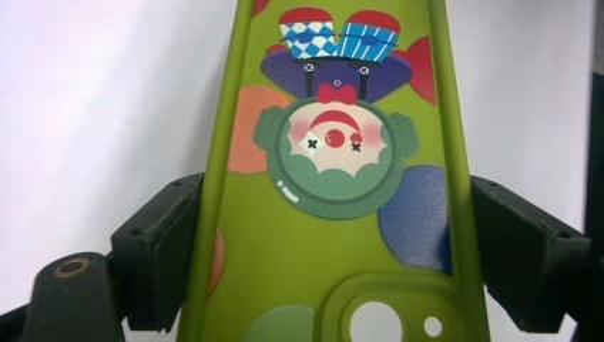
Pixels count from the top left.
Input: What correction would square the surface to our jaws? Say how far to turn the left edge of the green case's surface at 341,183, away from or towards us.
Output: turn it towards us by 1°
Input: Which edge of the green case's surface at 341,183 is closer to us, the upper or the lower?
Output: the lower edge
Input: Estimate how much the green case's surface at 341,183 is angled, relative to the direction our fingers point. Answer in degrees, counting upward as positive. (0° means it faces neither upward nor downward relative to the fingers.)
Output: 34
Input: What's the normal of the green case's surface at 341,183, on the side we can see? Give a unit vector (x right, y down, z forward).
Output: (-0.02, -0.29, -0.96)
